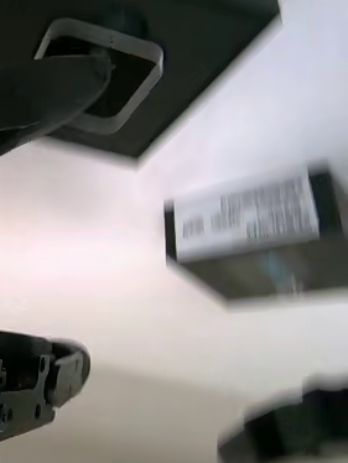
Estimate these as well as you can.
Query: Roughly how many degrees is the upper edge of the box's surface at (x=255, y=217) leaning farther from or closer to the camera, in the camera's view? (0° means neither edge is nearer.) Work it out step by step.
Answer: Normal (right, down, forward): x=-0.46, y=-0.34, z=-0.82
Result: Farther by 22°
